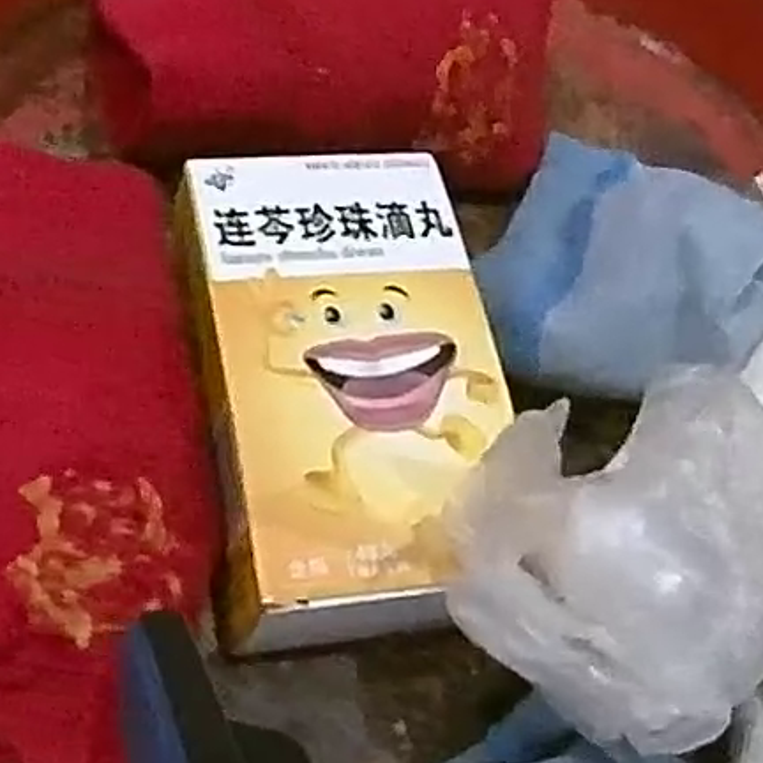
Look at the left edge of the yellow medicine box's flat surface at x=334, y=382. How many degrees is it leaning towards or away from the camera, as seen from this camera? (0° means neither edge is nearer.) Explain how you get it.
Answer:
Normal (right, down, forward): x=0.28, y=-0.46, z=-0.84
Result: towards the camera by 16°
